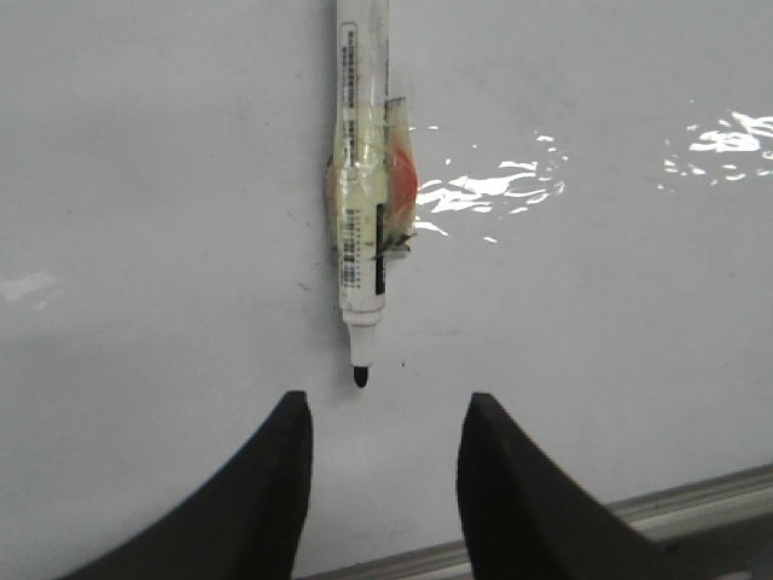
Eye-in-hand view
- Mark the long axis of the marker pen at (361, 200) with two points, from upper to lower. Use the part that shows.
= (359, 0) and (363, 386)
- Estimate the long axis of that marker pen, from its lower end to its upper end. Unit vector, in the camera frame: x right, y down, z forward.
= [0.00, -0.98, -0.19]
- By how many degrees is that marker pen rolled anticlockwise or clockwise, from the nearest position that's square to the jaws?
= anticlockwise by 3°
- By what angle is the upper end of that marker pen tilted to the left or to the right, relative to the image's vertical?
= left by 1°
